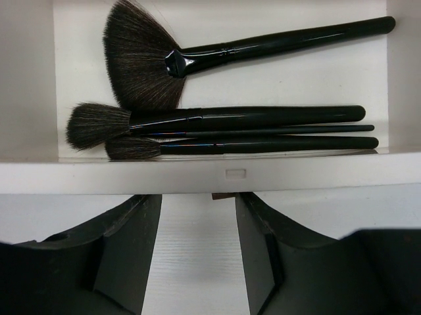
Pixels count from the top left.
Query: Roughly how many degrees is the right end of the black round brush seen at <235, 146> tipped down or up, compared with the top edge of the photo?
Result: up by 2 degrees
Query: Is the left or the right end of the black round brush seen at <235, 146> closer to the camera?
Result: the left end
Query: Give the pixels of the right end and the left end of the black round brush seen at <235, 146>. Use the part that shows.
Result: <377, 141> and <105, 150>
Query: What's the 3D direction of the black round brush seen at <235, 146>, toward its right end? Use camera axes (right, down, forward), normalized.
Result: x=1.00, y=-0.04, z=0.08
